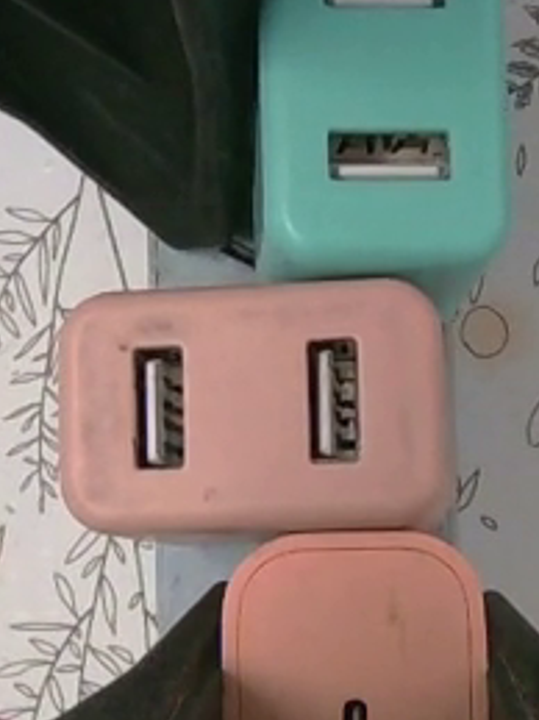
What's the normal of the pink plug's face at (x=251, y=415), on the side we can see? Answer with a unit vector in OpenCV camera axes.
x=-0.13, y=-0.15, z=-0.98
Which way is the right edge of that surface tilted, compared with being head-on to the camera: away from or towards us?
Towards
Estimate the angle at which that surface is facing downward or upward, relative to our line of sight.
6 degrees up
